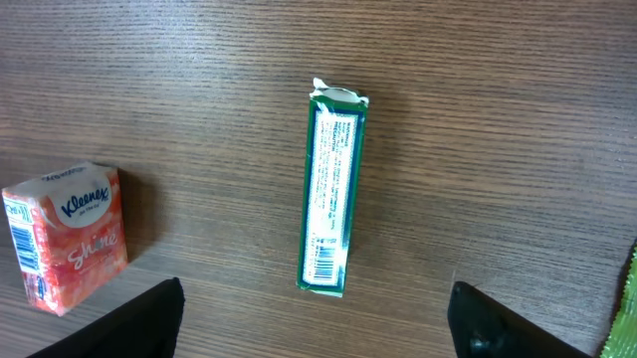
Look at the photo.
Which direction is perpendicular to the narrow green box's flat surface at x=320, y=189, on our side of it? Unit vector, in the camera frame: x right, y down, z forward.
[-0.10, 0.34, -0.94]
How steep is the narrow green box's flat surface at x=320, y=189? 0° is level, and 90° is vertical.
5°
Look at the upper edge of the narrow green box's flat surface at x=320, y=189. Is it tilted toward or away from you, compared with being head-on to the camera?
toward
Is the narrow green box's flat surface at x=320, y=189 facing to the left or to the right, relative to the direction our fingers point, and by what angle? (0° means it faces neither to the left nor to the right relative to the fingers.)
6° left
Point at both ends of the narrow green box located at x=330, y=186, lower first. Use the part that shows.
x=320, y=294 and x=340, y=80
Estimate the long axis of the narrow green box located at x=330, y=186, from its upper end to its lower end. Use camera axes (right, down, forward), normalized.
[-0.07, 0.94, 0.34]
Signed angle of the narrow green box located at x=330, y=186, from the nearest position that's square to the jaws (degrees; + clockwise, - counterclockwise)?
4
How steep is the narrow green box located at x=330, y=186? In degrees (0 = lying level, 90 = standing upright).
0°
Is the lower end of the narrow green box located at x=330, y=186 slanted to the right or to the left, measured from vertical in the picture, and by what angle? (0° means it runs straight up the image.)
5° left
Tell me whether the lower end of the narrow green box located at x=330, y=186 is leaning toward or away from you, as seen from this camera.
away
